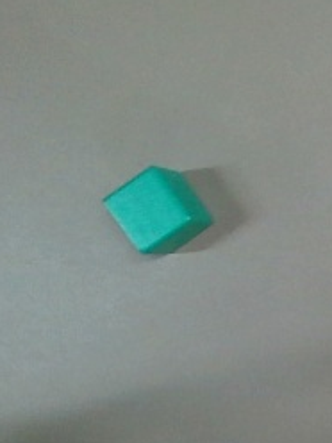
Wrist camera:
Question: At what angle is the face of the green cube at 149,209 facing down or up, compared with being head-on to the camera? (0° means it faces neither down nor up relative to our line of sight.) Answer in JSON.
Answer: {"direction": "down", "degrees": 2}

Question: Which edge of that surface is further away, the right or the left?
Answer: the left edge

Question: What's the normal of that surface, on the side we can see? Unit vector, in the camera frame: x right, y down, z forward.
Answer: x=-0.42, y=0.04, z=-0.91

